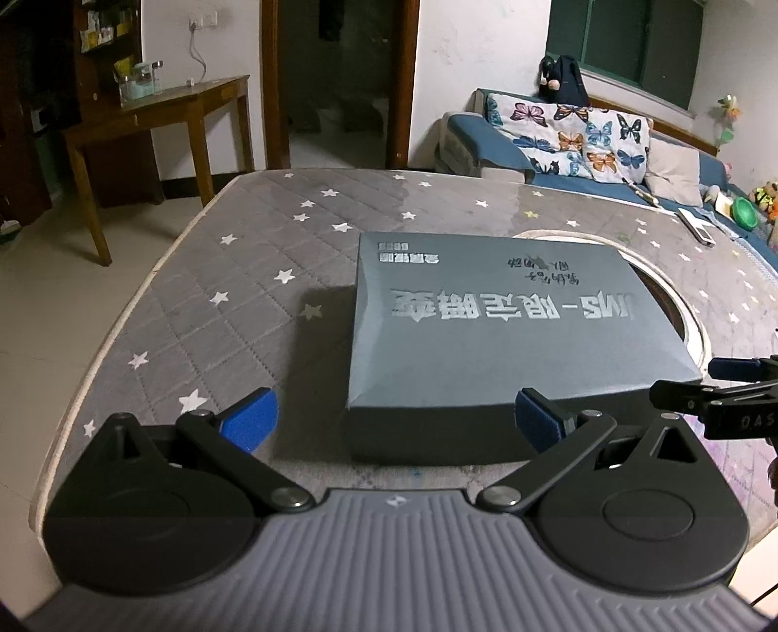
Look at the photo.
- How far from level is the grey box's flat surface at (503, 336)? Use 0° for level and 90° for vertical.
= 1°
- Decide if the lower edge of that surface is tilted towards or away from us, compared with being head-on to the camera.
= Towards us
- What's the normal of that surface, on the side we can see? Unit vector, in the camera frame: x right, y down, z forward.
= x=0.04, y=-0.74, z=-0.68
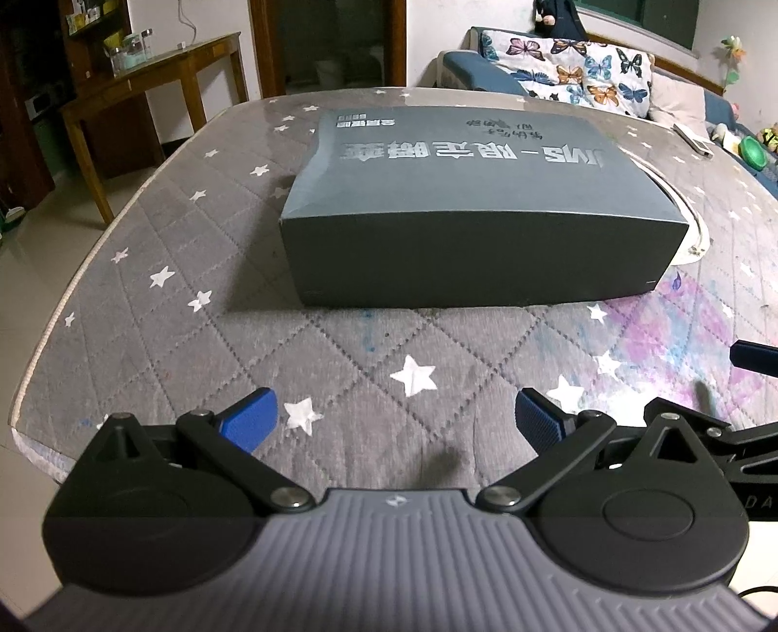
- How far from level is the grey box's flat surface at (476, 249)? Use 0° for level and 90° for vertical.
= 85°
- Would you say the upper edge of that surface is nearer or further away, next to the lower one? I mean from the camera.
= Nearer
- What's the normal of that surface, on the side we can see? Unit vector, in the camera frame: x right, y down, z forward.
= x=0.03, y=0.71, z=-0.71
